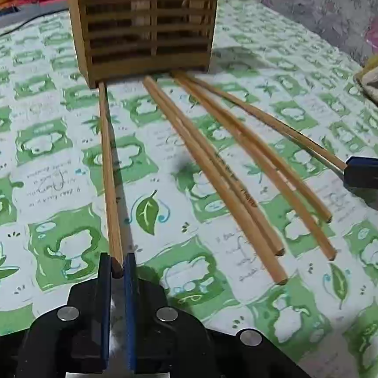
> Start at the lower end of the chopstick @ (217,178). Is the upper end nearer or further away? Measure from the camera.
further away
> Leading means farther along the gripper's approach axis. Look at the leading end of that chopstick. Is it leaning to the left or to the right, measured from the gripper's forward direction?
to the left
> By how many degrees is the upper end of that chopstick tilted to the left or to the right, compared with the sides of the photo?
to the left by 33 degrees
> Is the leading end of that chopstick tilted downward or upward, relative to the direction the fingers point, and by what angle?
upward by 35 degrees
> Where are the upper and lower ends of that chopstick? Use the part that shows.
(143,78) and (280,285)
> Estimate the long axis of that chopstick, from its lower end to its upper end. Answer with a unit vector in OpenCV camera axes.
[-0.42, -0.73, 0.54]
